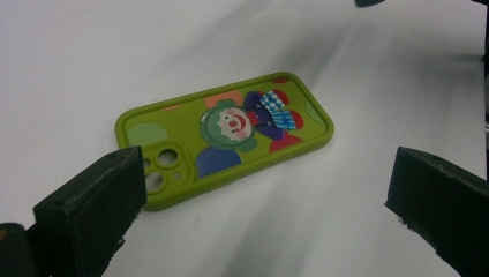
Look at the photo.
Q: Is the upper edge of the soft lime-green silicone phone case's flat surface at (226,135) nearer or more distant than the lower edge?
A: more distant
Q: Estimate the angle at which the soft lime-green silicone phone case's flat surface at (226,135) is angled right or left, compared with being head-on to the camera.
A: right by 3 degrees
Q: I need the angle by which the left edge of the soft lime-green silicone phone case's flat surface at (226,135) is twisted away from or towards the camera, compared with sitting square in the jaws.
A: towards by 6 degrees
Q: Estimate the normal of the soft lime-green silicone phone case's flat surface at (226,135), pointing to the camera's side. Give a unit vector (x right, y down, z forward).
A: (0.11, -0.55, -0.83)
